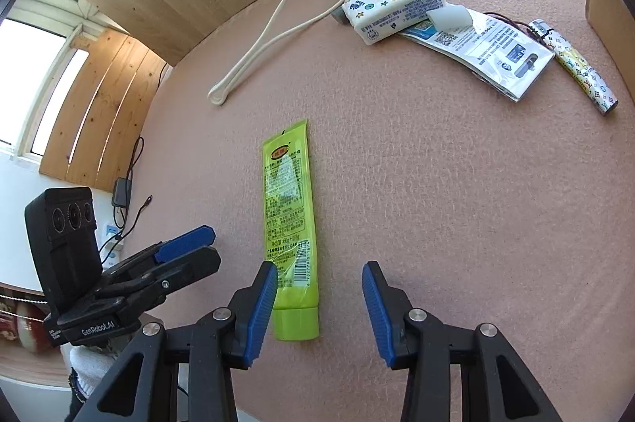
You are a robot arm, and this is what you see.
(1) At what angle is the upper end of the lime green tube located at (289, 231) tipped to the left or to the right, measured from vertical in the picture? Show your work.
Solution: Ends: upper (280, 121); lower (303, 340)
Result: 6 degrees to the left
